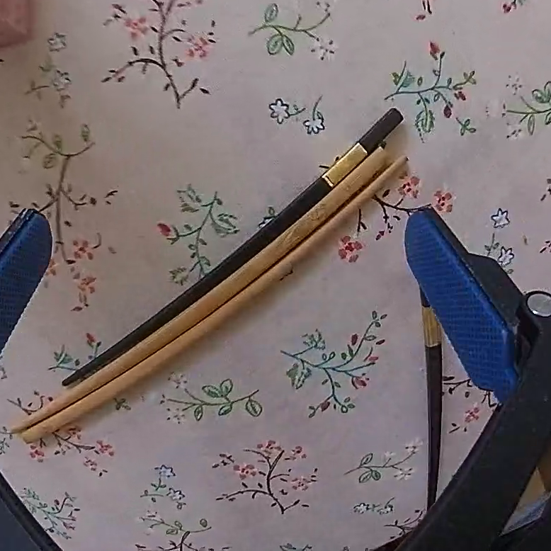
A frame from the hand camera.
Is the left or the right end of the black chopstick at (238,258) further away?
the left end
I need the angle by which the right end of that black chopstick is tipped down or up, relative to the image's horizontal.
39° up
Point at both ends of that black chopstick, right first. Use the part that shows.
(399,112) and (63,385)
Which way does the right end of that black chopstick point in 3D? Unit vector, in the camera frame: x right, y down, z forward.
(0.75, -0.63, -0.19)
